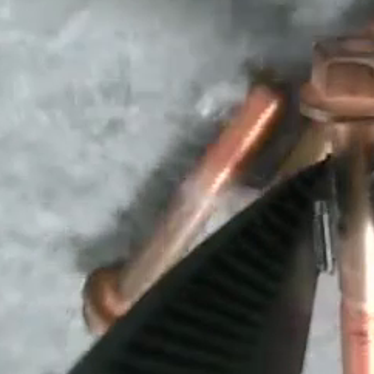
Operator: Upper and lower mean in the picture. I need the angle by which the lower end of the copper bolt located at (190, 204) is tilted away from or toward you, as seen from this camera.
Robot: 40° away
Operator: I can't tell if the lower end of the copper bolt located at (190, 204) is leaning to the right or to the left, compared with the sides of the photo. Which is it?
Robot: left
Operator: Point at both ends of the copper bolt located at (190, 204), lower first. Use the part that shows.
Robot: (91, 330) and (278, 92)
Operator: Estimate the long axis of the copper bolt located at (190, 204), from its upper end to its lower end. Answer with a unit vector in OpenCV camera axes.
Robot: x=-0.47, y=0.64, z=0.60
